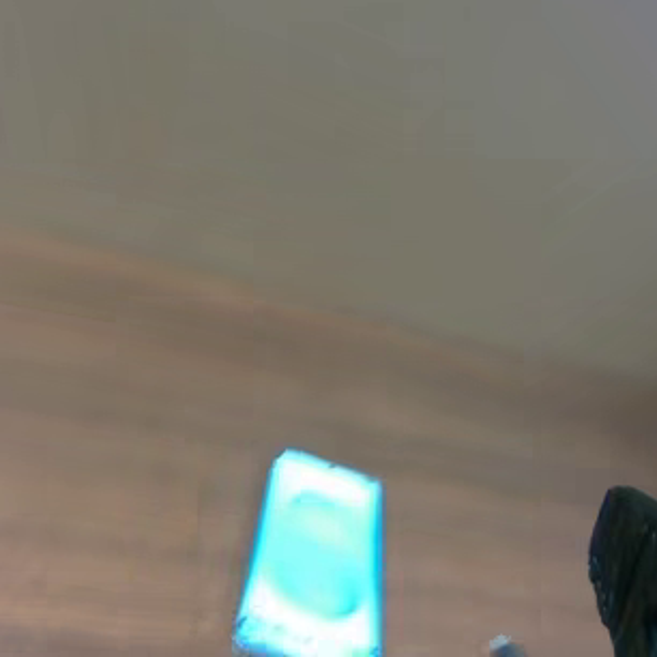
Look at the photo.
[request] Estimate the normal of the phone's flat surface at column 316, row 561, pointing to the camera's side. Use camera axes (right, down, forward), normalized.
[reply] [0.35, -0.84, -0.42]
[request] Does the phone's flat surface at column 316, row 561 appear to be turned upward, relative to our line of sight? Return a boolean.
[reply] True
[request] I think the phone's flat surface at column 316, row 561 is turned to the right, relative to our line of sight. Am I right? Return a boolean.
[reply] True
